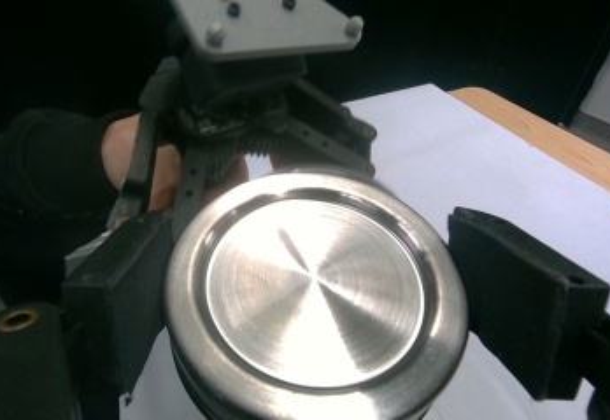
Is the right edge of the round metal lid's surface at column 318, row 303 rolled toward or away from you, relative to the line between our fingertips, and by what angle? away by 2 deg
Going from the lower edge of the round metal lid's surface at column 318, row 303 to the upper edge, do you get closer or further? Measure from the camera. further
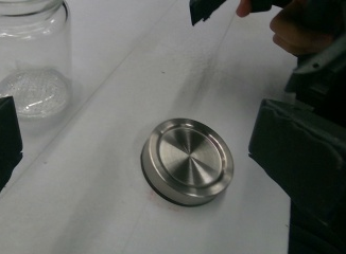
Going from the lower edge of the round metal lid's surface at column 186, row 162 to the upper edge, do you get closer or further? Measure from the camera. further
